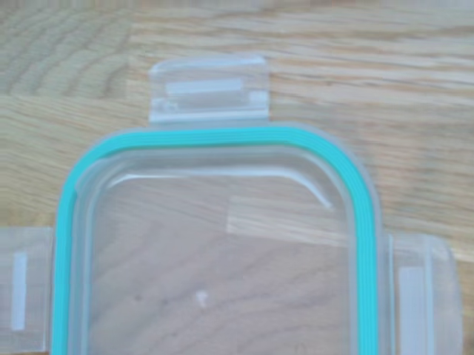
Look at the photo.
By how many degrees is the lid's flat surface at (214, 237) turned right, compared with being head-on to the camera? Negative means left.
-19

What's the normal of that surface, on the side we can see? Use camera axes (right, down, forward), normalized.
[-0.28, -0.09, -0.96]

